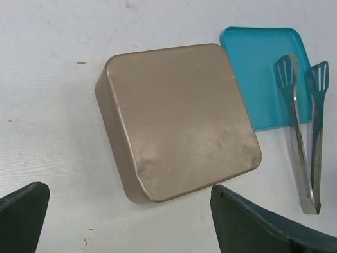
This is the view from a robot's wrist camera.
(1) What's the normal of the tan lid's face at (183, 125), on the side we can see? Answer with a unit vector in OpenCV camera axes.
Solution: x=0.43, y=-0.29, z=-0.85
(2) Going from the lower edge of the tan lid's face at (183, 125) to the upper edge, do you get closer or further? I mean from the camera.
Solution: Further.
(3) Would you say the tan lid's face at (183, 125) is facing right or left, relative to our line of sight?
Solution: Right.
